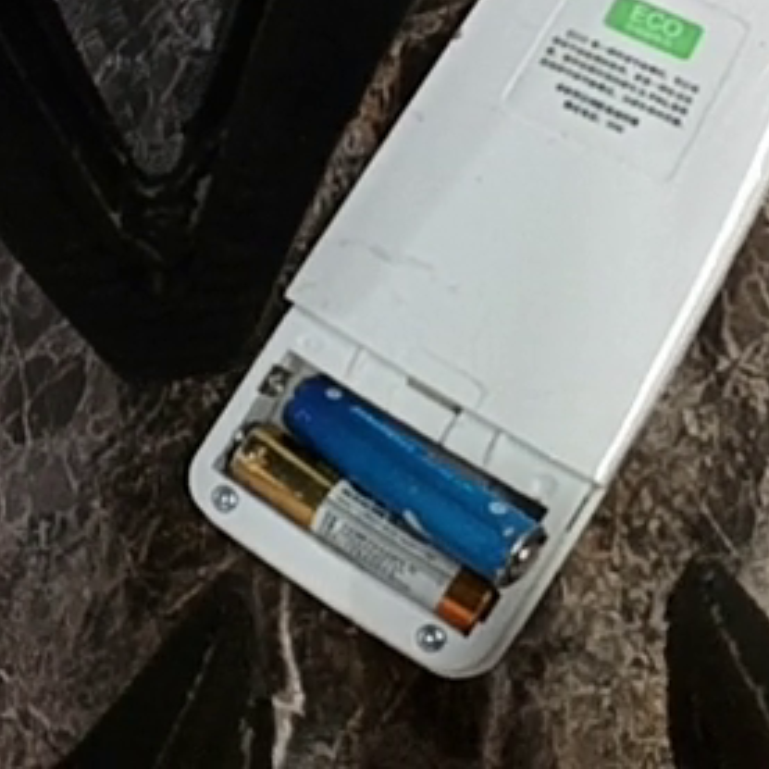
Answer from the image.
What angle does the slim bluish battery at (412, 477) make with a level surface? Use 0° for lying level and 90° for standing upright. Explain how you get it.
Ends: left (294, 390); right (532, 560)
Axis, right to left (right, down, forward): [-0.75, -0.53, 0.40]
Up: [-0.21, -0.14, -0.97]
Result: 9°.
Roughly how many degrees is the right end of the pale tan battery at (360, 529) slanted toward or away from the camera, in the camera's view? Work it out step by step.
Ends: right (487, 615); left (238, 439)
Axis, left to right (right, down, forward): [0.79, 0.52, -0.33]
Result: Toward by 16°.
